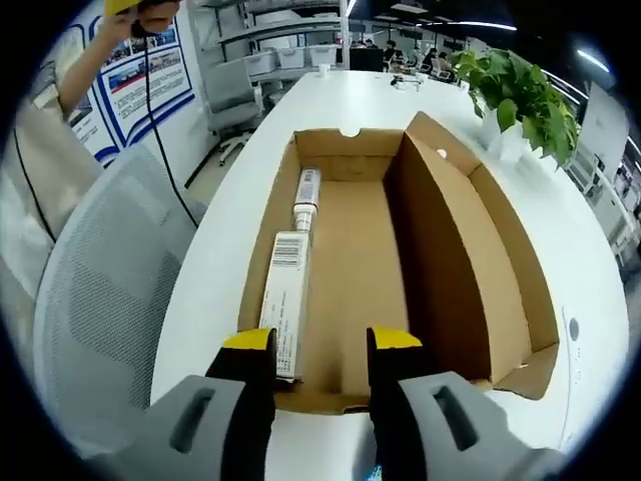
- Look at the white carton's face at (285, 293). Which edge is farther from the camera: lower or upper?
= the upper edge
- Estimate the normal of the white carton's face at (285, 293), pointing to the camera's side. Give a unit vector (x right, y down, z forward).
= (-0.04, -0.59, -0.81)
